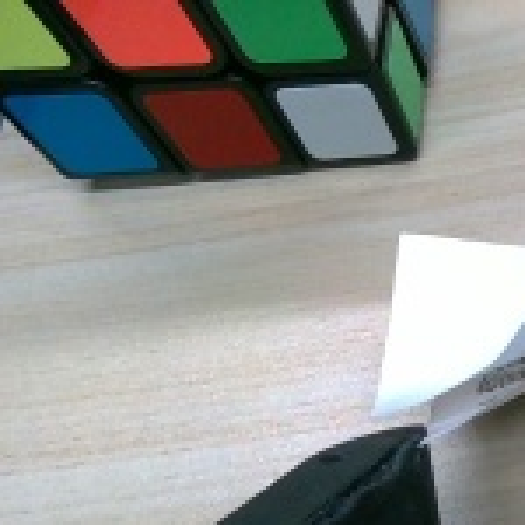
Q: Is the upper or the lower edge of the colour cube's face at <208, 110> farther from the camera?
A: Lower.
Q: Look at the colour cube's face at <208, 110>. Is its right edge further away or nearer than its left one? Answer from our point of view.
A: Nearer.
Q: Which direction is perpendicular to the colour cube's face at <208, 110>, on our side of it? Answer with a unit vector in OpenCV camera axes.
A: x=-0.18, y=0.78, z=-0.60
